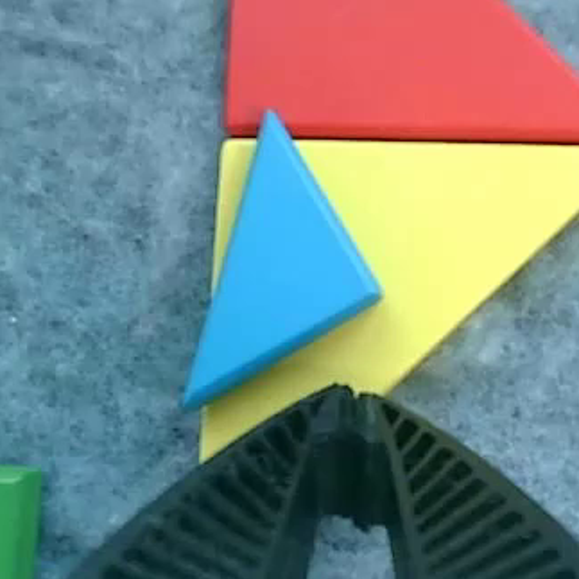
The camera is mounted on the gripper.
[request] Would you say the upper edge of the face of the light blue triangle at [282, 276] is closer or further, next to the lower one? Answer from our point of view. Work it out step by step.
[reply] Normal (right, down, forward): (-0.26, -0.15, -0.95)
Result: Further
